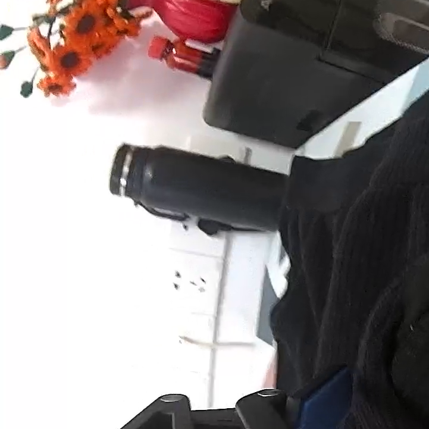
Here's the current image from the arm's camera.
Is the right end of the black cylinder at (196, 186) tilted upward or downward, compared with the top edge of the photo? downward
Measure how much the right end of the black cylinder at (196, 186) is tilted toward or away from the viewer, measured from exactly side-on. away from the viewer by 1 degree
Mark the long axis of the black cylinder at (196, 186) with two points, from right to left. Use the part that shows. (282, 205) and (111, 168)
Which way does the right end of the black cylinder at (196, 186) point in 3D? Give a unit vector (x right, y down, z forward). [0.98, 0.20, 0.07]
